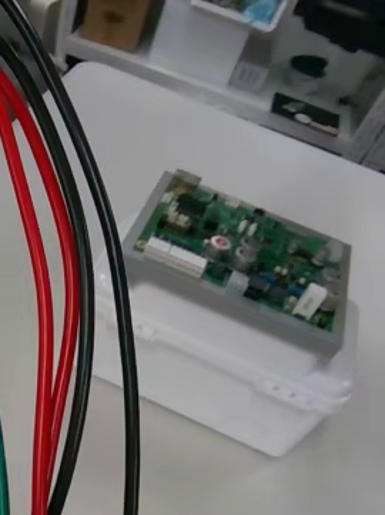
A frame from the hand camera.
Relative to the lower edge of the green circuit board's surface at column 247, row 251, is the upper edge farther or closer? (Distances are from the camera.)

Farther.

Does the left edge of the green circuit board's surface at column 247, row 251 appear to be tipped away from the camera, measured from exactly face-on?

No.

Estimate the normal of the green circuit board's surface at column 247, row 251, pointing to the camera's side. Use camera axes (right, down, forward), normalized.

x=0.29, y=-0.80, z=-0.52

